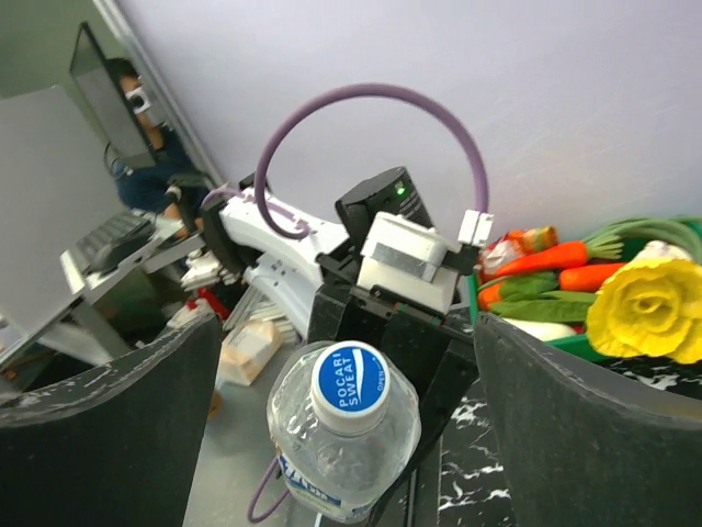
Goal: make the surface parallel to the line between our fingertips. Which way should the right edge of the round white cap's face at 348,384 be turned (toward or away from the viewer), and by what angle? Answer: turn it away from the viewer by 3°
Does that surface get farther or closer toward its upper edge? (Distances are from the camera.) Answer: farther
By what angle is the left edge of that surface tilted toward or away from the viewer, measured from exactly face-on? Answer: away by 5°
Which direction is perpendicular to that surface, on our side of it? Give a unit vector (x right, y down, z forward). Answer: (-0.07, -0.42, -0.90)
